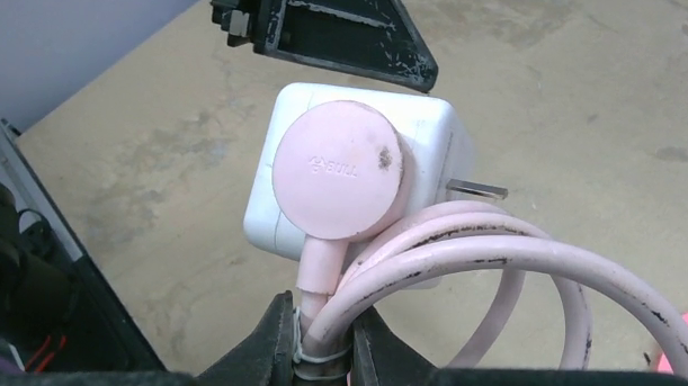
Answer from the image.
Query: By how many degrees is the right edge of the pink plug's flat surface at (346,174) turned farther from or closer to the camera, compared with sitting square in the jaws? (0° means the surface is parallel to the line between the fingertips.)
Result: closer by 15 deg
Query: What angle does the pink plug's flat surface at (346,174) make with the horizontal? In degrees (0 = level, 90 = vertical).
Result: 21 deg
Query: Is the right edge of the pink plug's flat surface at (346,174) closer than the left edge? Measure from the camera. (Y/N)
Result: Y
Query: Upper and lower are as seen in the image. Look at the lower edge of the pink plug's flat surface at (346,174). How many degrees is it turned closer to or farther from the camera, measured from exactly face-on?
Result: closer by 15 deg
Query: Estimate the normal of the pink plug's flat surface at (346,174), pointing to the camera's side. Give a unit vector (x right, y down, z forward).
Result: x=-0.24, y=-0.21, z=-0.95
